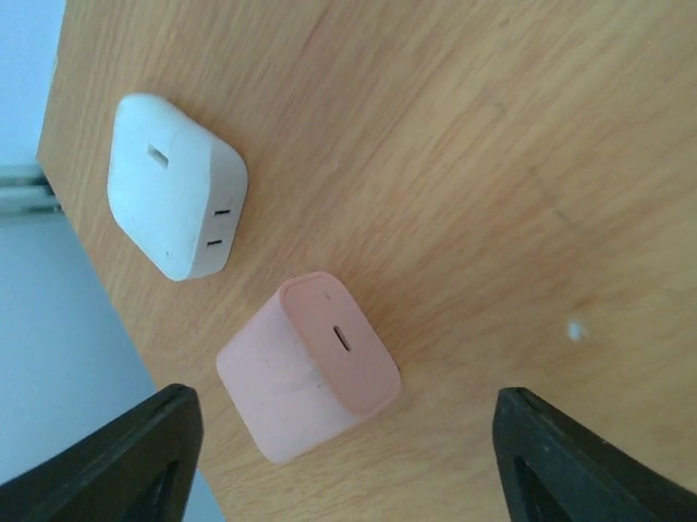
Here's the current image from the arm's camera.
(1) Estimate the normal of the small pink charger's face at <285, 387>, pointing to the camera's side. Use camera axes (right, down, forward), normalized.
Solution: (-0.60, 0.20, -0.77)
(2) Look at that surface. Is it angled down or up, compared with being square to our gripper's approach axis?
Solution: up
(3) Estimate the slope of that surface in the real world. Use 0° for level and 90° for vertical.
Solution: 1 degree
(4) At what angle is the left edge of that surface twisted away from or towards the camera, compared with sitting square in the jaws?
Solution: away from the camera by 36 degrees
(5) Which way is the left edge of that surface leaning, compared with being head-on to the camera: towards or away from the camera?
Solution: away from the camera
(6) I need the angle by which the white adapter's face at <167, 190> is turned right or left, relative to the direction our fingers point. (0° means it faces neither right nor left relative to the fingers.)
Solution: left by 35 degrees
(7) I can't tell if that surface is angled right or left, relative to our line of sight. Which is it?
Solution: left
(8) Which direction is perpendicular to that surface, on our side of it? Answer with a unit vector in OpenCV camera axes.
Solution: (-0.57, 0.17, -0.80)
